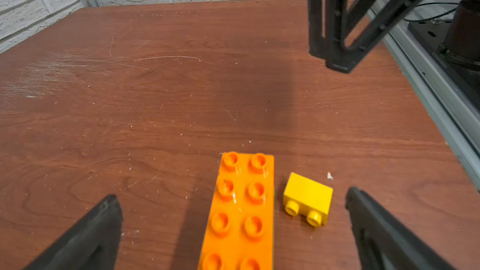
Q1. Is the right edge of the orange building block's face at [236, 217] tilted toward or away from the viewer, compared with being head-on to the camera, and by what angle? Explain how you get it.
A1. Normal (right, down, forward): (-0.11, -0.68, -0.73)
Result: Toward the viewer by 8°

